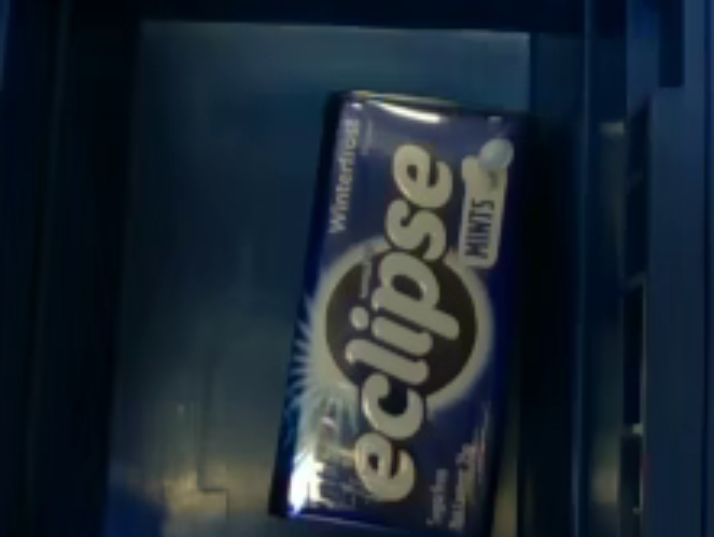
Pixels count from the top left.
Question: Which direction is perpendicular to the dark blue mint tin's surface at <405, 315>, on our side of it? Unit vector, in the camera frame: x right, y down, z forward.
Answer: x=-0.02, y=-0.15, z=-0.99

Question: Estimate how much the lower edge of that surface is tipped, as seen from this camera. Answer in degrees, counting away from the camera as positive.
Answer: -6

